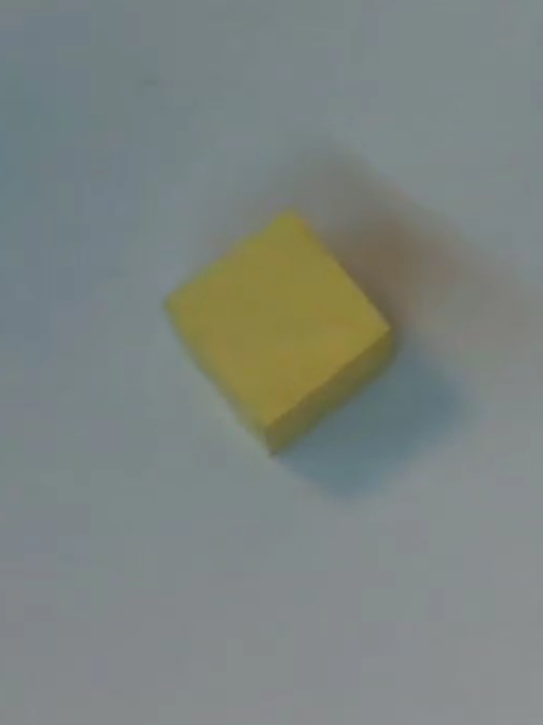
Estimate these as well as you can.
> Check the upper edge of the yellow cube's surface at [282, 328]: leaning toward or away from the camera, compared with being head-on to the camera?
Away.
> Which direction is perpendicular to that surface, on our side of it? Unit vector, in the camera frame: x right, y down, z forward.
(-0.05, -0.19, -0.98)
